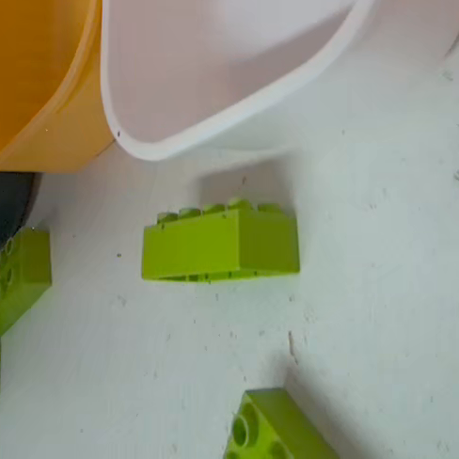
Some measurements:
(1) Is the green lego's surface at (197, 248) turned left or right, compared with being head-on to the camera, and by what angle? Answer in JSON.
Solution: {"direction": "left", "degrees": 52}
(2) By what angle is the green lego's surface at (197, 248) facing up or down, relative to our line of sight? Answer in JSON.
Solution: {"direction": "up", "degrees": 5}
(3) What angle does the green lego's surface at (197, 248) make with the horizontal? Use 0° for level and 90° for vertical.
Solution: 1°
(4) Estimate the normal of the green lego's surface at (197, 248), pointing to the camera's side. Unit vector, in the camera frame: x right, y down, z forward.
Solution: x=-0.76, y=-0.06, z=-0.65
